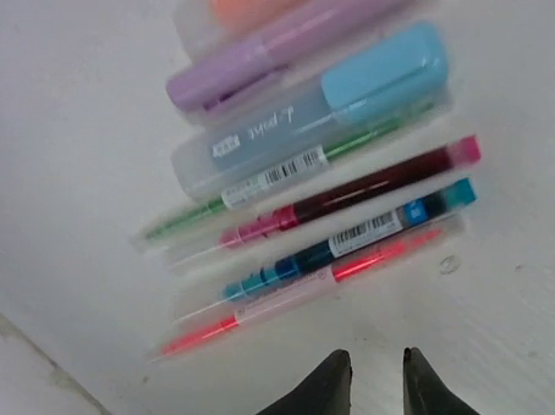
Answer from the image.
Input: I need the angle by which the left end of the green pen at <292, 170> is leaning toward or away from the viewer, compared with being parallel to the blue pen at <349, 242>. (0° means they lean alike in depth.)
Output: 2° away from the viewer
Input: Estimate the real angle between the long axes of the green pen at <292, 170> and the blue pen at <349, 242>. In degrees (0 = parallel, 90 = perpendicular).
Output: 3°
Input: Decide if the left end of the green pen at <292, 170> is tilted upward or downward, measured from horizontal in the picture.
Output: downward
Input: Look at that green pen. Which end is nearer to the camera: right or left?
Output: the right end
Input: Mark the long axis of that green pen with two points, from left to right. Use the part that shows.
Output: <142, 240> and <437, 104>
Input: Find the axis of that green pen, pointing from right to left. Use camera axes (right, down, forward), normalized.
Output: x=-0.83, y=0.38, z=0.41
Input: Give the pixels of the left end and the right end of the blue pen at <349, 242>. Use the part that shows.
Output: <223, 297> and <473, 188>
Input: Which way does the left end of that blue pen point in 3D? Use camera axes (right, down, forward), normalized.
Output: x=-0.82, y=0.42, z=0.38
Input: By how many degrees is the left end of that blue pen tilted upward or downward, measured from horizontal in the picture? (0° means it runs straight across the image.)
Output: 24° downward
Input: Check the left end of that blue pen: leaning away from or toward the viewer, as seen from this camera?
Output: away from the viewer
